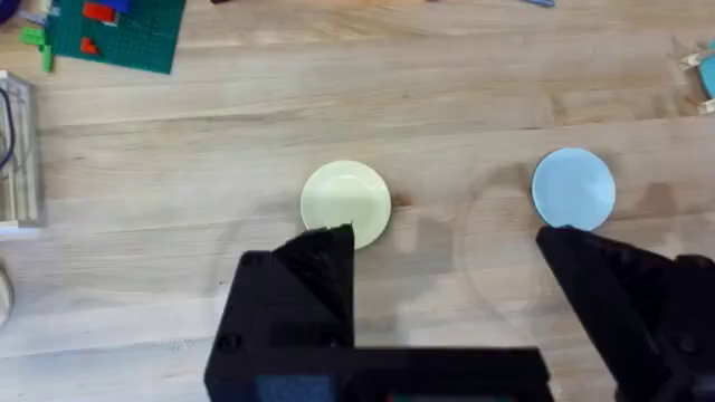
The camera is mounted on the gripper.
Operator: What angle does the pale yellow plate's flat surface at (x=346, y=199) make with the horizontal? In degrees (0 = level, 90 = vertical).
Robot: 3°
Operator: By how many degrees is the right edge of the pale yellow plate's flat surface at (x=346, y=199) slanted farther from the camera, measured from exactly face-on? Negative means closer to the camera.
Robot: 0
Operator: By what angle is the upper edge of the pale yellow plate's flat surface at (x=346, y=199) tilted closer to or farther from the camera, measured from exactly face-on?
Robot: farther by 4°
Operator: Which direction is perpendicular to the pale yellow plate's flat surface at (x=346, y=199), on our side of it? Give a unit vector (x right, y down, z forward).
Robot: [0.03, -0.07, -1.00]
